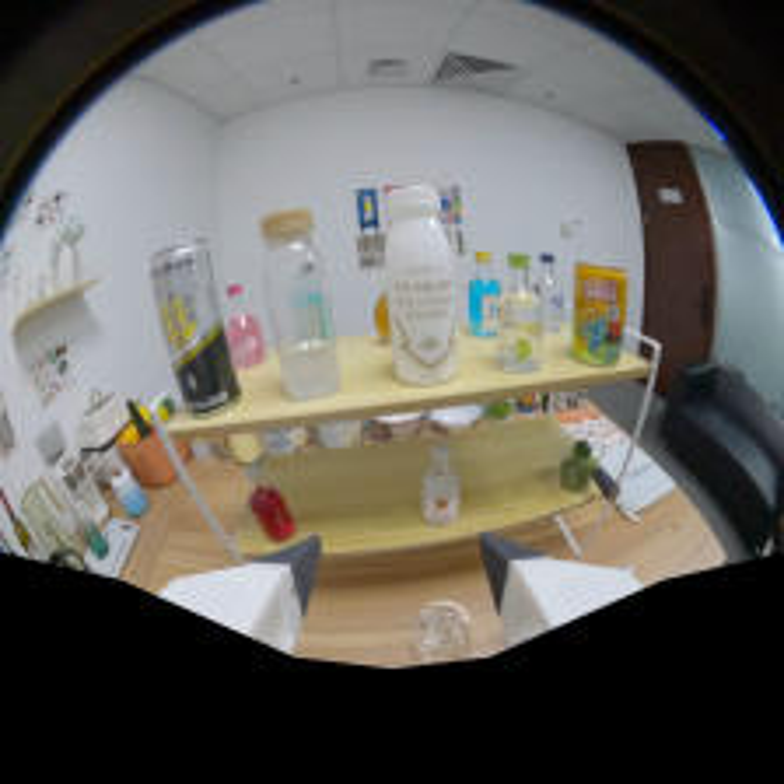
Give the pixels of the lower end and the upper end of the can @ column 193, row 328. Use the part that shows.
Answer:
column 218, row 411 and column 179, row 244
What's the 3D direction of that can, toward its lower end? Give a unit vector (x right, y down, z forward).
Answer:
(0.09, 0.89, 0.44)
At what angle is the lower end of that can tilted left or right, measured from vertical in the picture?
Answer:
Right by 13°
